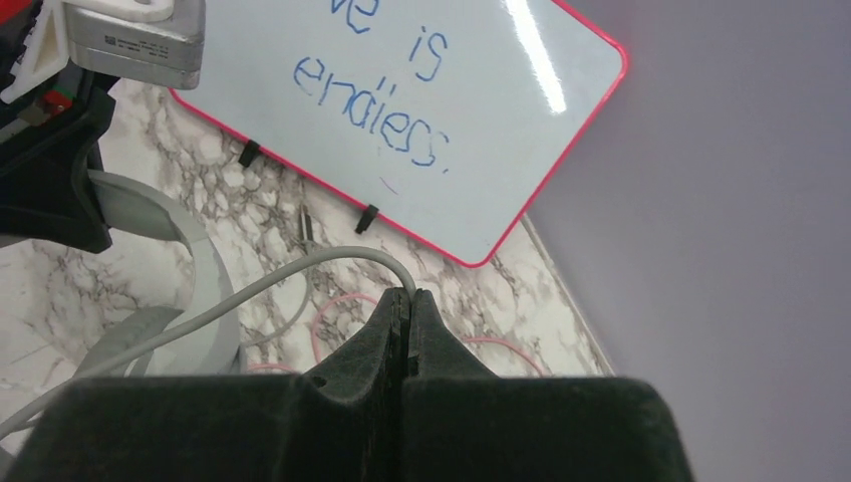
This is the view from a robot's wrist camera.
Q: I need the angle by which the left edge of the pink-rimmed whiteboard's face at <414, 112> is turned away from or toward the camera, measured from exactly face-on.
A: 2° away from the camera
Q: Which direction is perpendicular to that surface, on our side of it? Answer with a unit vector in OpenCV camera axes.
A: x=-0.01, y=0.38, z=-0.93
